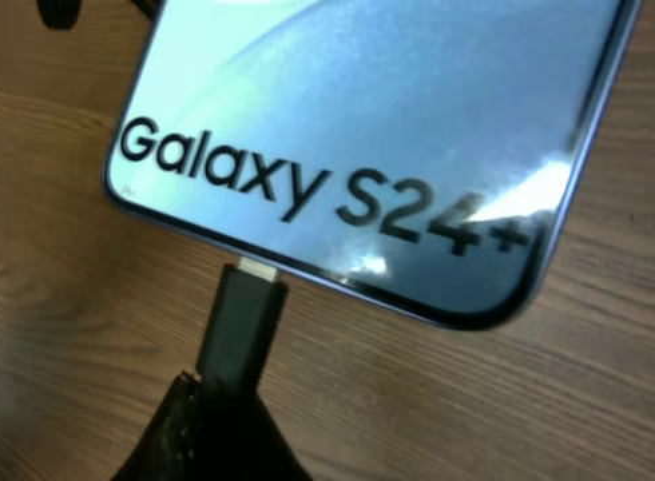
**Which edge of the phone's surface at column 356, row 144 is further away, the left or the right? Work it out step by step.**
Normal (right, down, forward): x=-0.18, y=-0.14, z=-0.97
Result: Left

